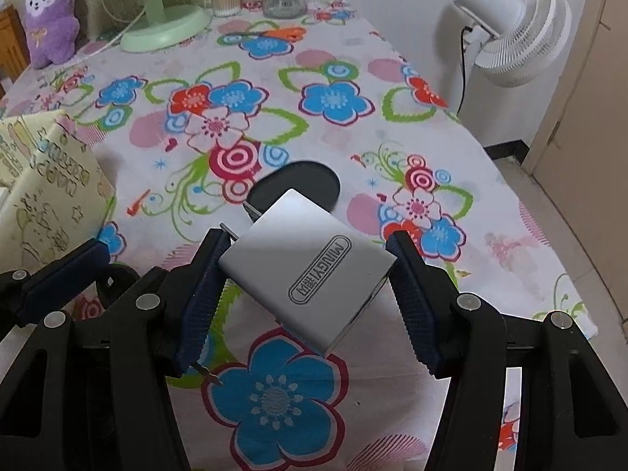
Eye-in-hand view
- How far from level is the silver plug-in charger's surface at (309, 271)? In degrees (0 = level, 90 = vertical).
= 6°
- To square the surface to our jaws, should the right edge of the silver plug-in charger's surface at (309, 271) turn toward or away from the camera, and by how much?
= turn it away from the camera by 5°
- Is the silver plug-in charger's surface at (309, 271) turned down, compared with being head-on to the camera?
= no
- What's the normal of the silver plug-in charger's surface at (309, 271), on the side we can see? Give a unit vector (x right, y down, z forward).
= (-0.06, -0.44, -0.89)
